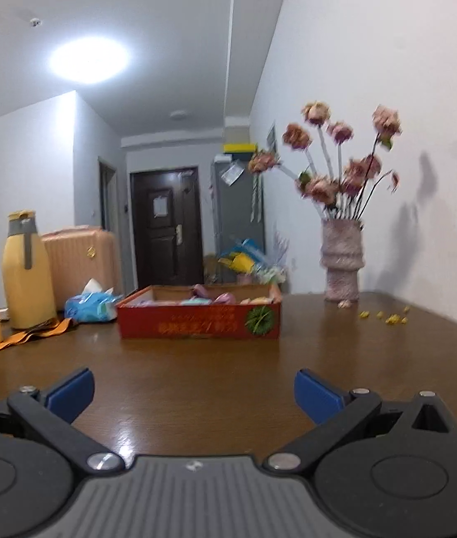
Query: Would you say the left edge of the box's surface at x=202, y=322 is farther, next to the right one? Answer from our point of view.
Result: Yes
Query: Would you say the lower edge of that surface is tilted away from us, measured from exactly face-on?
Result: Yes
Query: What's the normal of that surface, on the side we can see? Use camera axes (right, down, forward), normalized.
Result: [-0.08, 0.15, -0.99]
